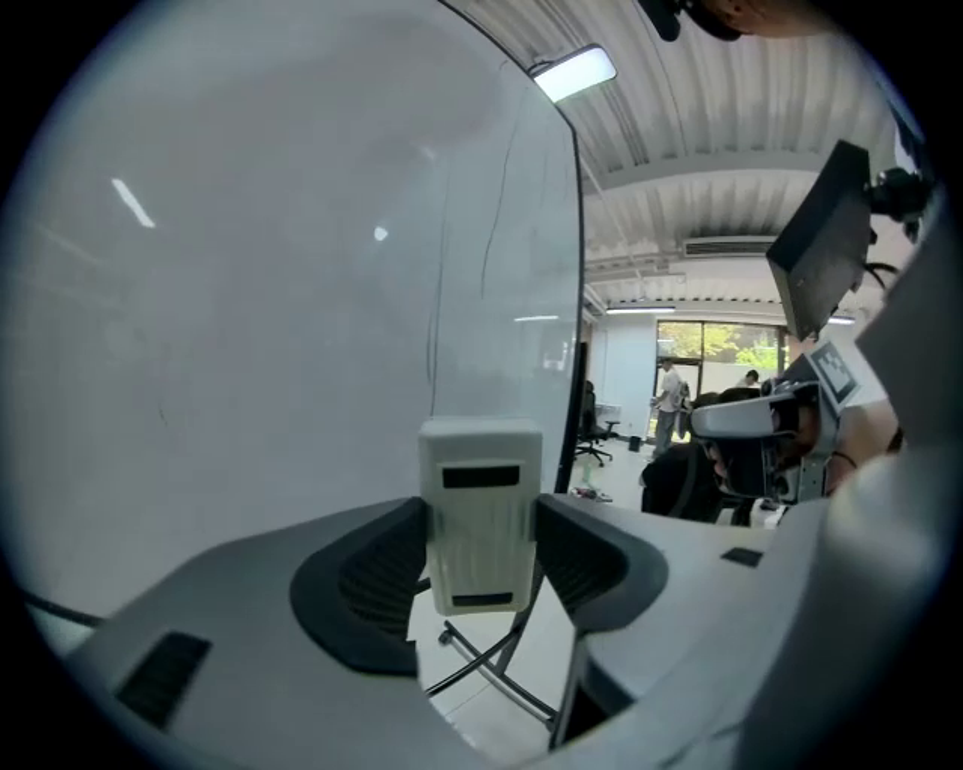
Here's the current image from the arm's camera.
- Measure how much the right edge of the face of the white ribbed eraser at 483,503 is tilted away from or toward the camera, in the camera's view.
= 5° away
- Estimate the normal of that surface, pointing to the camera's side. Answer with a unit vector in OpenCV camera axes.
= x=0.07, y=0.02, z=-1.00
